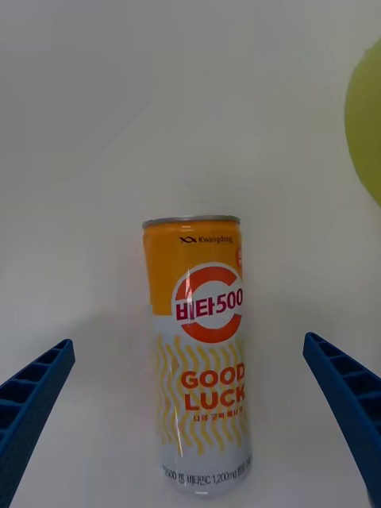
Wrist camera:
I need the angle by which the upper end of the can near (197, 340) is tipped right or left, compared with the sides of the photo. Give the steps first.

Ends: upper (194, 215); lower (200, 495)
Result: 1° left

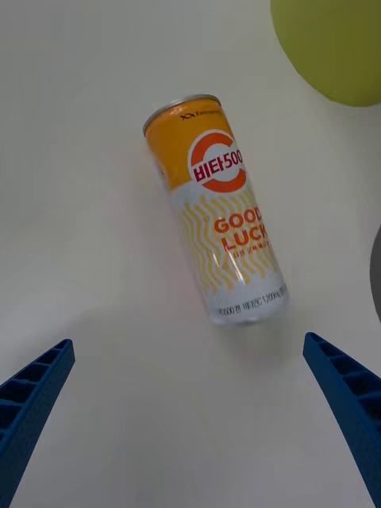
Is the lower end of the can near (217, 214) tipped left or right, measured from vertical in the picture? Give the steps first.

Ends: lower (252, 322); upper (180, 99)
Result: Right

